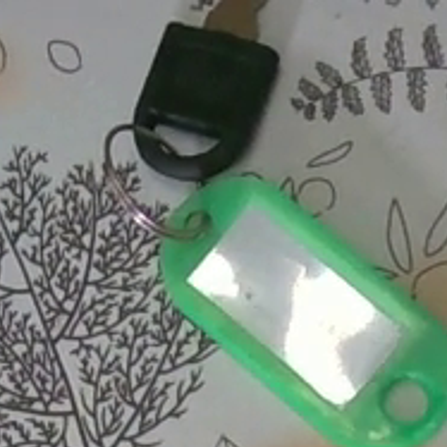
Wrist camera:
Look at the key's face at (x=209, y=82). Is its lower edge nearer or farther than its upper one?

nearer

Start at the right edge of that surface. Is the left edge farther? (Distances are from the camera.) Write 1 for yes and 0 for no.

1

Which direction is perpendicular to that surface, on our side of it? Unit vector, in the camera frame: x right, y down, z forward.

[-0.18, -0.38, -0.91]

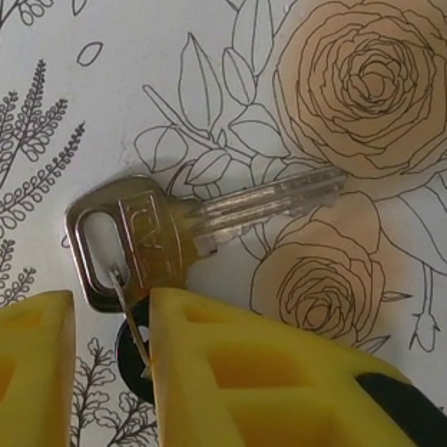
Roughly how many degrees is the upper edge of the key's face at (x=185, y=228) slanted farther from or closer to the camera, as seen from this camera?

14 degrees closer

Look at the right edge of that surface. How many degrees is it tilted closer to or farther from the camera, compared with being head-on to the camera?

13 degrees farther

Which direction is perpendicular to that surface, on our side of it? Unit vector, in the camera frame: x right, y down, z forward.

[0.27, 0.22, -0.94]

